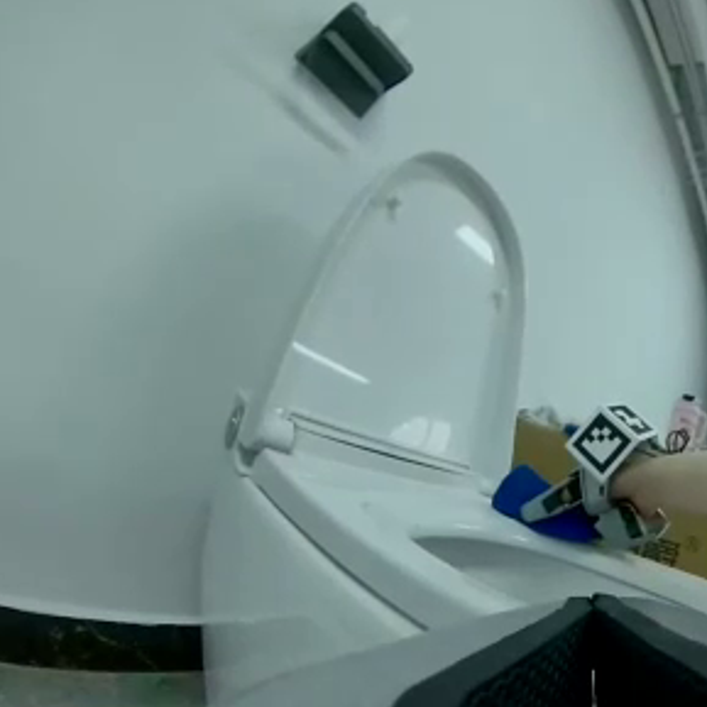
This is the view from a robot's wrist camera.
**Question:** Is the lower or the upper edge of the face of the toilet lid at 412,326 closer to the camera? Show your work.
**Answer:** Normal (right, down, forward): [0.48, -0.12, -0.87]
Result: lower

